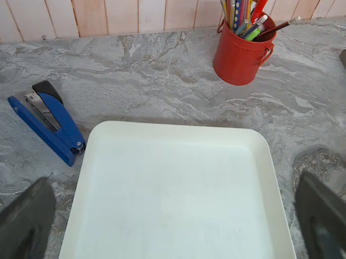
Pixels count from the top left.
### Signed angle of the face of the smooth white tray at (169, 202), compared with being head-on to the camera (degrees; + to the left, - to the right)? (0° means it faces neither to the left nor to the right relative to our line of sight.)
-4

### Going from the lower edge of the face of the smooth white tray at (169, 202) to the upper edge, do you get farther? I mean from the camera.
yes

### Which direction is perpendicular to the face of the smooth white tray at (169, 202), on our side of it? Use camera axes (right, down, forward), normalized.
[0.08, -0.45, -0.89]

